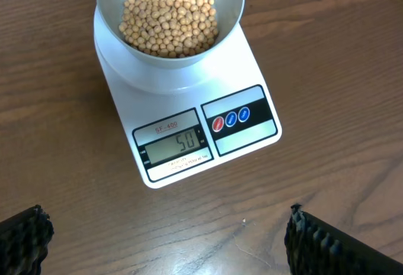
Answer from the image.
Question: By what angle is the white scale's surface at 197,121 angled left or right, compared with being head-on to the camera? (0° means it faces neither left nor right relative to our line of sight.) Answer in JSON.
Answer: {"direction": "right", "degrees": 12}

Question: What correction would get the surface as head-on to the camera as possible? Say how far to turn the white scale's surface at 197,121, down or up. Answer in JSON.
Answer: {"turn": "down", "degrees": 7}

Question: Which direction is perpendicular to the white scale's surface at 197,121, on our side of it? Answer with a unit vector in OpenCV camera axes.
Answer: [0.23, -0.06, -0.97]

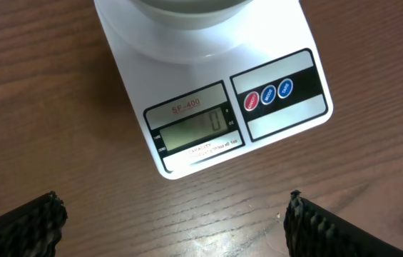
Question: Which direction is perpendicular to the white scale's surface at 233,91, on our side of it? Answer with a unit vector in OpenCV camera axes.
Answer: [0.13, 0.08, -0.99]

